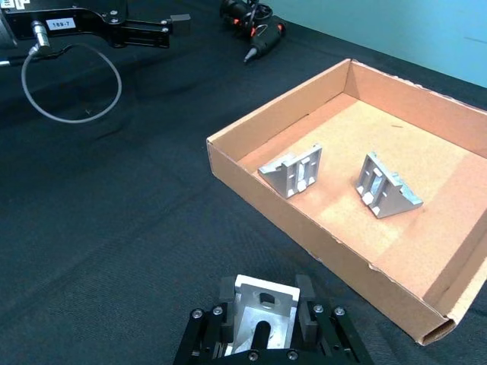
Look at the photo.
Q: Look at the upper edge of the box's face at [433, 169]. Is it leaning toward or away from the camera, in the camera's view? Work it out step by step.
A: Normal (right, down, forward): [-0.02, -0.68, -0.73]
Result: away from the camera
